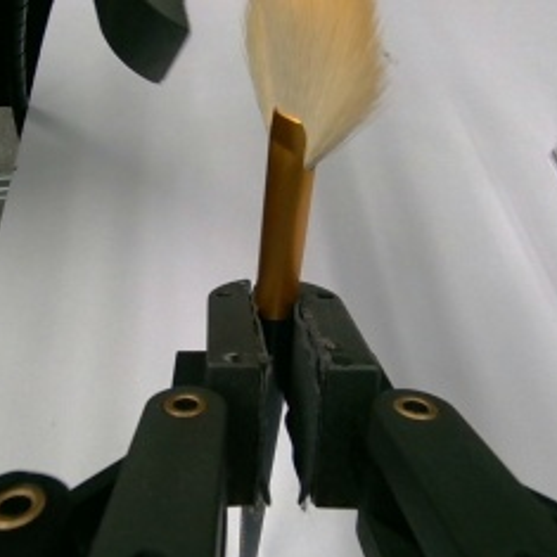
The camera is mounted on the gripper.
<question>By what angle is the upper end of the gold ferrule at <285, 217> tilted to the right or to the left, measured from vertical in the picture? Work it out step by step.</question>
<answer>Ends: upper <292, 110>; lower <277, 319>
Result: To the right by 4 degrees.</answer>
